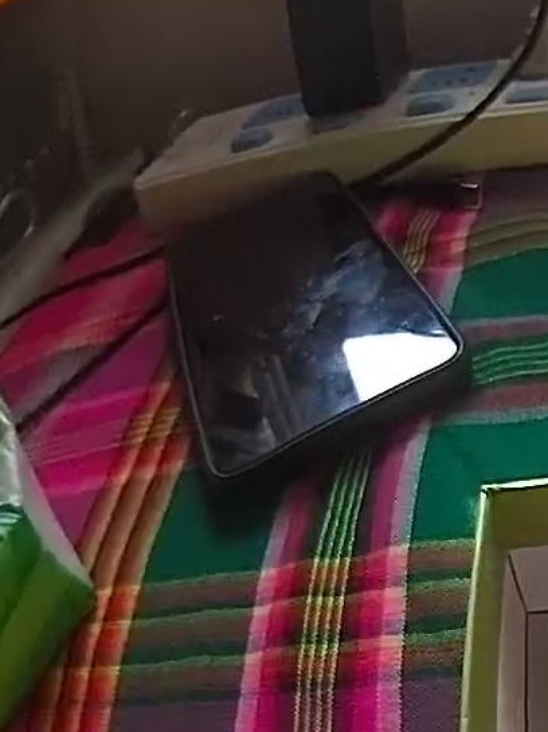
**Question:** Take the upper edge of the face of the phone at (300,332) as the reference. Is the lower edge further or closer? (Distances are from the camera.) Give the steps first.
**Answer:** Normal (right, down, forward): [-0.36, -0.77, -0.53]
Result: Closer

